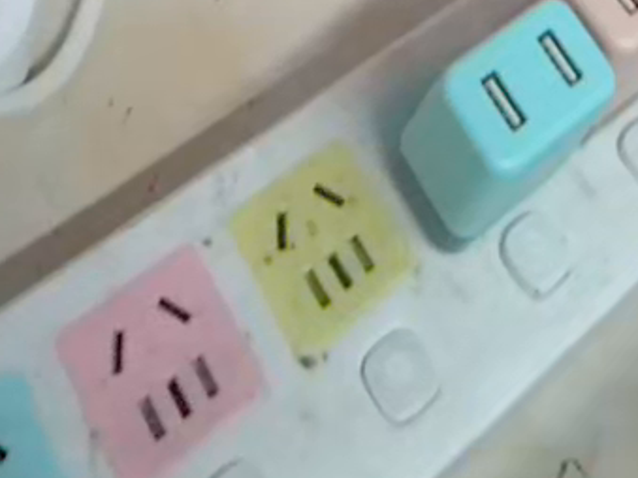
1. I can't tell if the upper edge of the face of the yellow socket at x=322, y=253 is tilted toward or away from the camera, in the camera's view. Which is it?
Away
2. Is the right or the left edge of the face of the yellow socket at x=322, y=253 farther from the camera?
Right
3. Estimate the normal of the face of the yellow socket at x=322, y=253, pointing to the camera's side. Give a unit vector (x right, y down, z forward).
x=0.16, y=-0.38, z=-0.91
